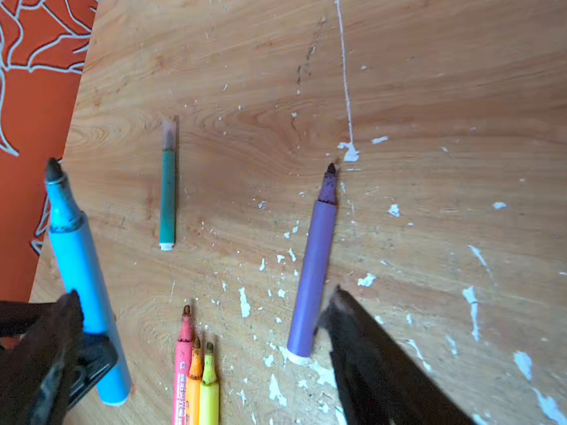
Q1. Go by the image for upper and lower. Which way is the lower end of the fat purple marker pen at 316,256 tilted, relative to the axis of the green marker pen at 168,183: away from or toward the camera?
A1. away

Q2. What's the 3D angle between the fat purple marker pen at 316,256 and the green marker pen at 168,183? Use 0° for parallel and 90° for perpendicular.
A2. 22 deg

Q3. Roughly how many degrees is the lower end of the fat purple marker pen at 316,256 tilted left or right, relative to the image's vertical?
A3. 10 deg left

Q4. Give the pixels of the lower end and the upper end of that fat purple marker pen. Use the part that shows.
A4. 297,362 and 333,164

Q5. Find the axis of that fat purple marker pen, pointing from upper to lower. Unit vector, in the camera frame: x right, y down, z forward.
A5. x=-0.24, y=0.97, z=0.06

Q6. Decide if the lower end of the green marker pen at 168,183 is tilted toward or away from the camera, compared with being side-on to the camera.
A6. toward

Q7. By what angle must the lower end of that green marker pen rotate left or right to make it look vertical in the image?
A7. turn it 1 deg right

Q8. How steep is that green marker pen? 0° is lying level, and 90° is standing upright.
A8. 1 deg

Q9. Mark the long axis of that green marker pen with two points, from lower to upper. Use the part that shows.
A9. 166,251 and 170,119

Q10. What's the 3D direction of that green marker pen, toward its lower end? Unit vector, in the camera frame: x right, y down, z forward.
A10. x=0.09, y=0.98, z=-0.16

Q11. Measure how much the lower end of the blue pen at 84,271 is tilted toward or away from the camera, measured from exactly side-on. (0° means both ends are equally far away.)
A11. 39 deg away

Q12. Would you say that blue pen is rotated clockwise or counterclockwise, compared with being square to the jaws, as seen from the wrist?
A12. counterclockwise

